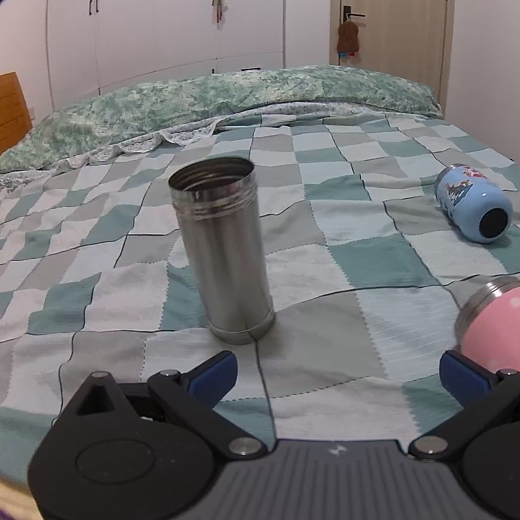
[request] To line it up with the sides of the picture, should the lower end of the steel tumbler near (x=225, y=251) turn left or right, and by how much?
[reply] turn it 11 degrees left
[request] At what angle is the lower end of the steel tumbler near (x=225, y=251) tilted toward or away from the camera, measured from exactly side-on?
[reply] 35 degrees away
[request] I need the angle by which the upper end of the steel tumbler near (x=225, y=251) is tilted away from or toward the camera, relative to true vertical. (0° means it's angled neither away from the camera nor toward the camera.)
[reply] 2 degrees away
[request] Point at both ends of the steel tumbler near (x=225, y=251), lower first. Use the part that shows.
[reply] (x=246, y=342) and (x=211, y=159)
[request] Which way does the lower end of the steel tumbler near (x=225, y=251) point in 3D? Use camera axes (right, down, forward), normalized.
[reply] x=0.11, y=0.82, z=0.56
